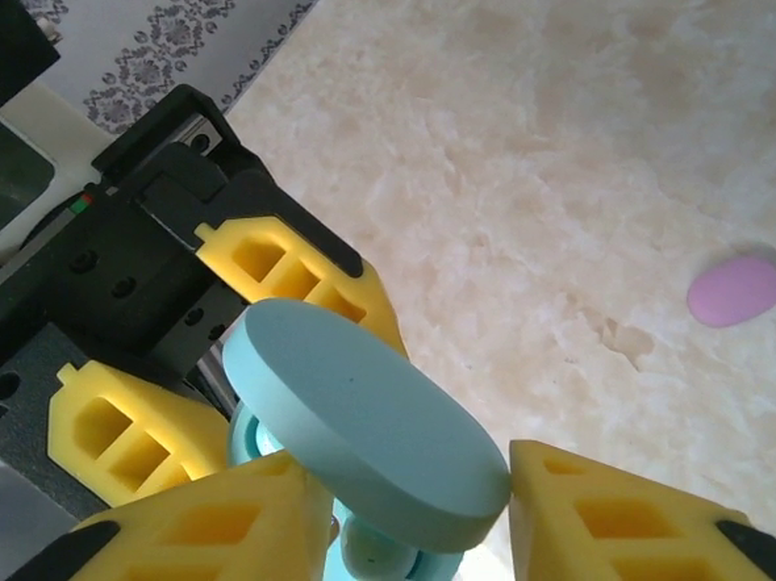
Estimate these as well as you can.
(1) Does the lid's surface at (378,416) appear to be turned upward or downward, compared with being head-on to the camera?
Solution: Up
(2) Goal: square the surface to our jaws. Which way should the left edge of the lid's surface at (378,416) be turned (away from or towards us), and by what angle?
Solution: Turn it away from us by 32 degrees
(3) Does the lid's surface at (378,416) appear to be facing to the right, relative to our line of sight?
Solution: Yes
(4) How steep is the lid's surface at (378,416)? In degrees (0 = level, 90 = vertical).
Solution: 75 degrees
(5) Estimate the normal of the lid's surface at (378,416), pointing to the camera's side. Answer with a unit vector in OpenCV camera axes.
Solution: [0.50, -0.78, -0.37]
